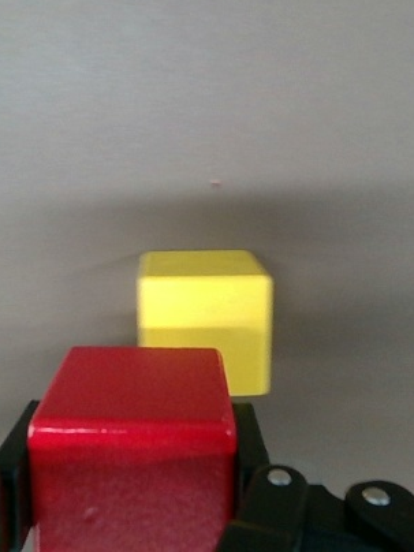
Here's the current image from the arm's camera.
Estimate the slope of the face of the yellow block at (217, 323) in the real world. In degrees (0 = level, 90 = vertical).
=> 2 degrees
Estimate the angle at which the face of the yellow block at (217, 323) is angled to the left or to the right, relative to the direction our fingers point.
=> 1 degree to the right
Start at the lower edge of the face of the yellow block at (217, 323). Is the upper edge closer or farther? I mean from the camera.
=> Closer
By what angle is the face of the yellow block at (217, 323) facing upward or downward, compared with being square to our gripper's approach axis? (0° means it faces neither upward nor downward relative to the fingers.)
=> 4 degrees downward
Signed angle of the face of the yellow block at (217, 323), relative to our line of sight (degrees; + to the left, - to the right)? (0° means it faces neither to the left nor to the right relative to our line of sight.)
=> -6
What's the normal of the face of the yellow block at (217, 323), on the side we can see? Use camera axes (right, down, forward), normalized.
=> [0.08, 0.24, -0.97]
